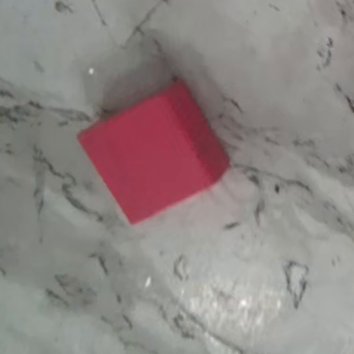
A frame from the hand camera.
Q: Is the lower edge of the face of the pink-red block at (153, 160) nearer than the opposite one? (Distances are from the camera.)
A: no
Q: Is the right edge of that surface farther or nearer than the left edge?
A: nearer
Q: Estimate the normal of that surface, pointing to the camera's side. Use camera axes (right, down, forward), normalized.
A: x=-0.31, y=0.40, z=-0.86
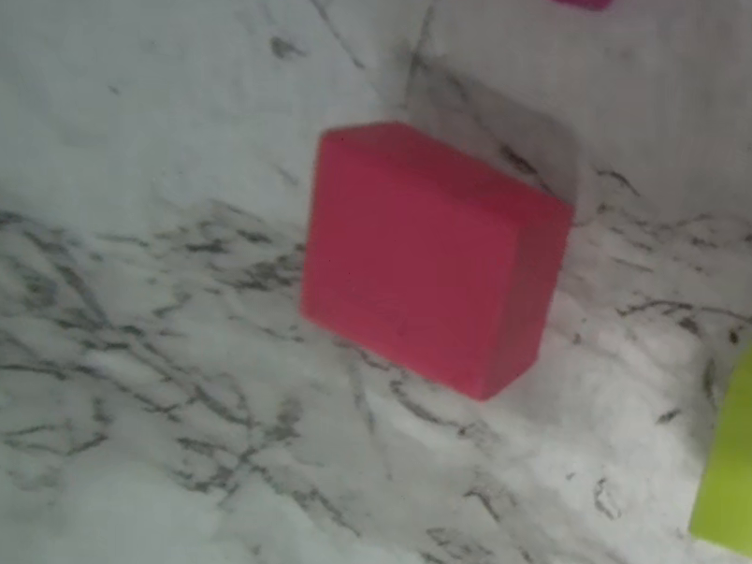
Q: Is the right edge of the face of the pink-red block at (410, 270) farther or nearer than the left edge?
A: nearer
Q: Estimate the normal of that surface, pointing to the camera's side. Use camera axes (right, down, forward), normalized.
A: x=-0.65, y=0.31, z=-0.69
